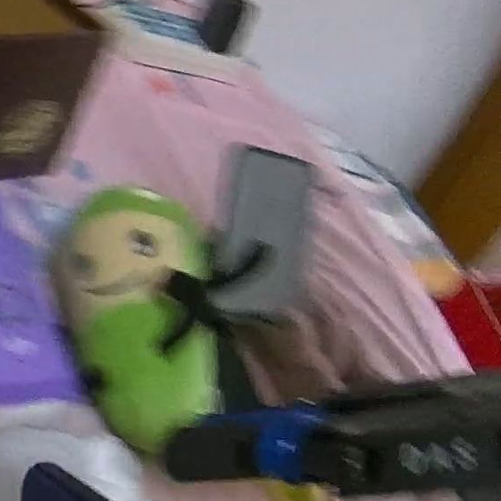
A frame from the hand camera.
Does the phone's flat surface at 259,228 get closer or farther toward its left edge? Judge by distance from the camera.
closer
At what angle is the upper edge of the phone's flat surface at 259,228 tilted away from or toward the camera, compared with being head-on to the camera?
14 degrees toward the camera
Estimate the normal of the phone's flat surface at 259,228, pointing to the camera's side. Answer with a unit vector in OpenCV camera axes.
(0.69, 0.20, -0.70)
